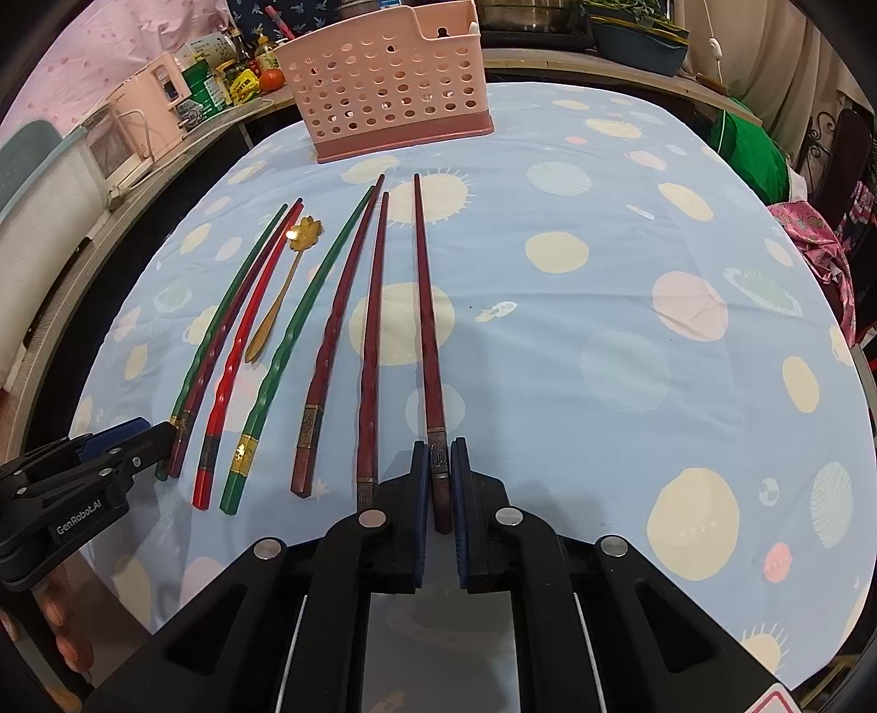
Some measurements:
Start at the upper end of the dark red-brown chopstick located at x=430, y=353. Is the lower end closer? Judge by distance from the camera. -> Yes
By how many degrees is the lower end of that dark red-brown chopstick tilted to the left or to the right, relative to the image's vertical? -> 5 deg right
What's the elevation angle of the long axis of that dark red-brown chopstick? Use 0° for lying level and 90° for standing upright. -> 0 deg
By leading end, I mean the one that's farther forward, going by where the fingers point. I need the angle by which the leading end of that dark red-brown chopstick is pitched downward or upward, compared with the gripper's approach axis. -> 45 deg up
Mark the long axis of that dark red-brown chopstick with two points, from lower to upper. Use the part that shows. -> x=445, y=533 and x=416, y=174
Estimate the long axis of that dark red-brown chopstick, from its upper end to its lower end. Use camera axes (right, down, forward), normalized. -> [0.08, 0.84, -0.53]
